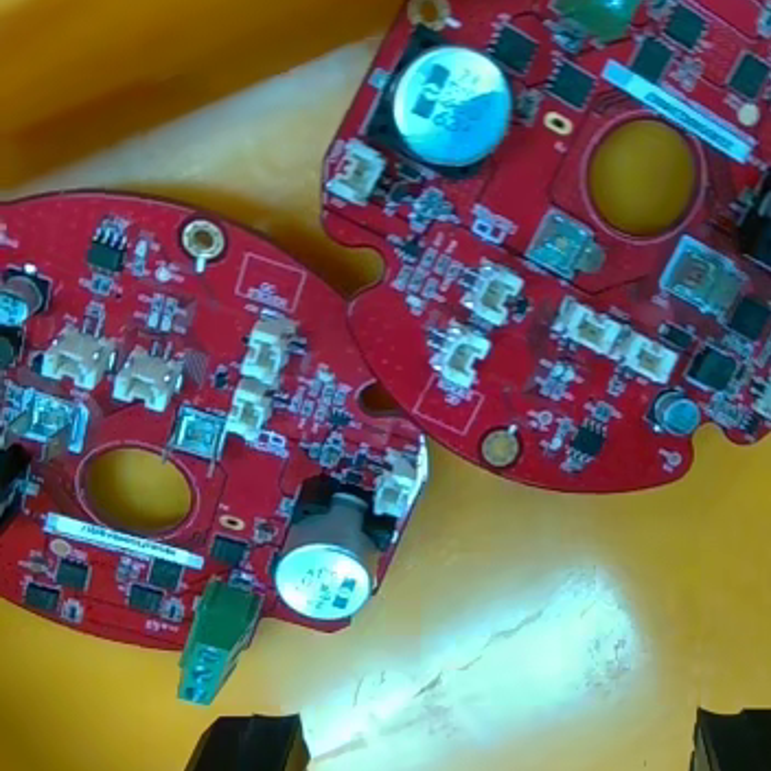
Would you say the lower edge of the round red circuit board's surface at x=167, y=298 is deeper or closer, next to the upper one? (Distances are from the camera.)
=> deeper
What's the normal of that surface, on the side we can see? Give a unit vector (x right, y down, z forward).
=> (-0.05, 0.46, -0.89)
